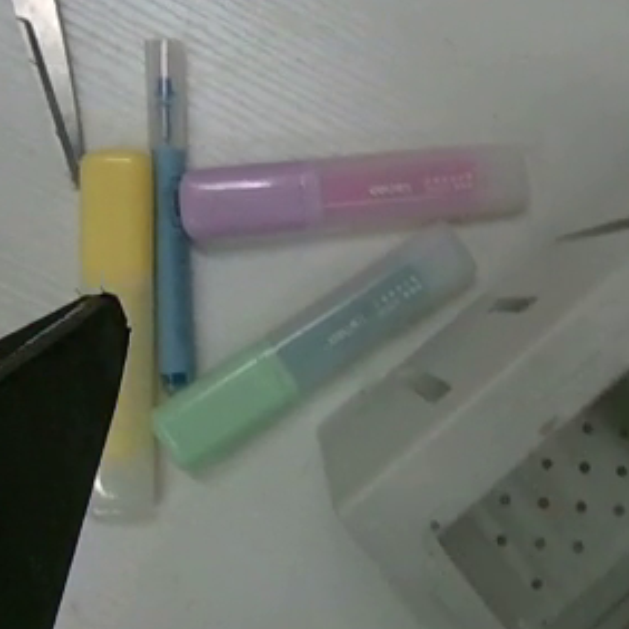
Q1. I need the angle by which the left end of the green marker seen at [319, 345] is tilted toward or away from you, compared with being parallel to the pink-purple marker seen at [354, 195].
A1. 1° away.

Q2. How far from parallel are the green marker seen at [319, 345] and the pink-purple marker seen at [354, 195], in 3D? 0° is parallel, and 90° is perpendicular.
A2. 27°.

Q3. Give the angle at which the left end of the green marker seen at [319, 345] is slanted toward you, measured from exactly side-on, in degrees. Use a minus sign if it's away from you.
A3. 3

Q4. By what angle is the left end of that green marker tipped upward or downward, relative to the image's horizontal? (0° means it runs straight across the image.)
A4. 34° down.

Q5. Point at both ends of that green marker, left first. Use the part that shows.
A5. [166, 450] and [465, 246]

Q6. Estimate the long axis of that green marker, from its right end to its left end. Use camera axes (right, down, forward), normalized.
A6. [-0.83, 0.55, -0.06]

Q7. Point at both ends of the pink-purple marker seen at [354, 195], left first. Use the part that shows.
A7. [181, 211] and [527, 178]

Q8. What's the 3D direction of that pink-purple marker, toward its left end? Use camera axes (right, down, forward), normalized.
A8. [-0.99, 0.11, -0.07]

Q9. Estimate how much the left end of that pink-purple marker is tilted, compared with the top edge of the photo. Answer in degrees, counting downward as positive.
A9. 6

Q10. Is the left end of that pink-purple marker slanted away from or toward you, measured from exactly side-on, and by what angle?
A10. 8° toward.

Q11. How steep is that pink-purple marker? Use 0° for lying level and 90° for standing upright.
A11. 3°.

